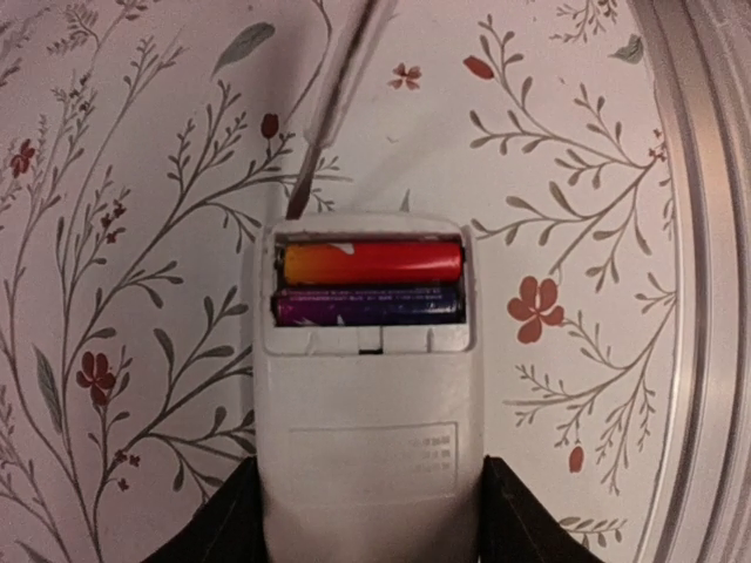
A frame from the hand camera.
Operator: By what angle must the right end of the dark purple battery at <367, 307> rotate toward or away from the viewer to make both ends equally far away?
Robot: Turn it toward the viewer by 3 degrees.
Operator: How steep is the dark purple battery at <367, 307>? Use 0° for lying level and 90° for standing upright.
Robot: 0 degrees.
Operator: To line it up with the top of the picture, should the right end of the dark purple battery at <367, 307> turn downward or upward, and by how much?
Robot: Turn it upward by 1 degree.
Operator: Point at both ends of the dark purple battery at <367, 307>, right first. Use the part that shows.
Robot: <461, 308> and <273, 305>
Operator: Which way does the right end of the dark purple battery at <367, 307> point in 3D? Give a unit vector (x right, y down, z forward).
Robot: [1.00, 0.02, 0.06]
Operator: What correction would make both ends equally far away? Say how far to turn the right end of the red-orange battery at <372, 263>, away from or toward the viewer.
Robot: Turn it toward the viewer by 4 degrees.
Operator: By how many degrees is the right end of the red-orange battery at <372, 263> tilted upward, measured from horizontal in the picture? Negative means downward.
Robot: 2
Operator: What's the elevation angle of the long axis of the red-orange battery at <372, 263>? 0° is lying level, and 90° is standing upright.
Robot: 1 degree.
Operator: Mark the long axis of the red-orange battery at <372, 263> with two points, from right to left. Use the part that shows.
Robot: <461, 261> and <283, 266>
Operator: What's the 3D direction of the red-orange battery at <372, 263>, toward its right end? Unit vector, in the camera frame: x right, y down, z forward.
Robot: [1.00, -0.03, 0.07]
